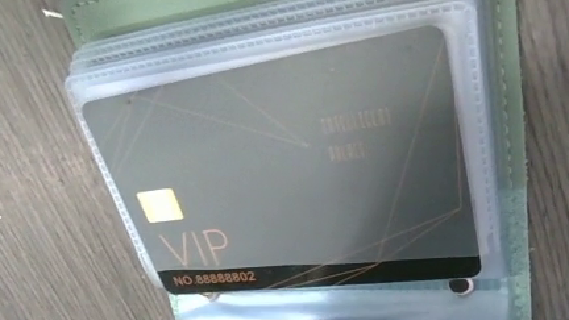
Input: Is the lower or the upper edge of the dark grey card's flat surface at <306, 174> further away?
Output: lower
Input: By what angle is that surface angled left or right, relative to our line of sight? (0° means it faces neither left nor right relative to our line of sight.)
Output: 21° left
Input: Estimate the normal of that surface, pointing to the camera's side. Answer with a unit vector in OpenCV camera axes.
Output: x=-0.36, y=0.33, z=-0.87
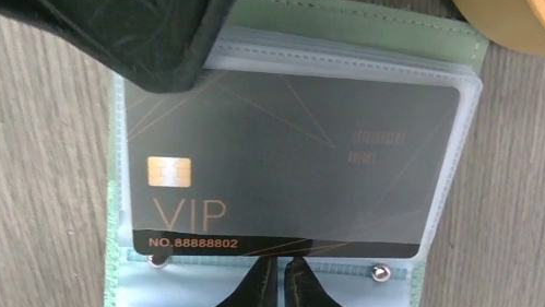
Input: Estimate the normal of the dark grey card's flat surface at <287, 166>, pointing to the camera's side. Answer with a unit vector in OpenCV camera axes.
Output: x=0.10, y=0.34, z=-0.93
